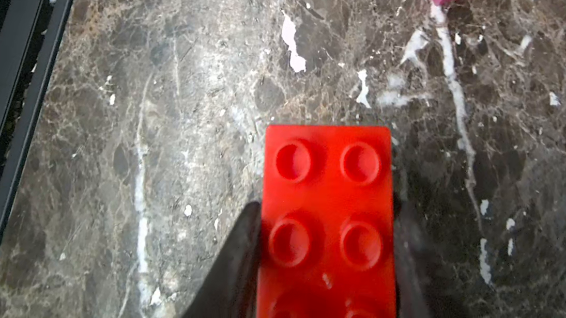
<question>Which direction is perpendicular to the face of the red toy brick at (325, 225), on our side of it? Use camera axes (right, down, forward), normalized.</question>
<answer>[-0.13, 0.09, -0.99]</answer>
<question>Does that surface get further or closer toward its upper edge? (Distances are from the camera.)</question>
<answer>closer</answer>
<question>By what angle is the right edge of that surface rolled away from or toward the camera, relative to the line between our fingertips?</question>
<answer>1 deg toward the camera</answer>
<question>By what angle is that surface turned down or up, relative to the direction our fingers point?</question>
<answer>42 deg up</answer>
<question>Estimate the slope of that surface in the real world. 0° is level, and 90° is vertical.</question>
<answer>5 deg</answer>
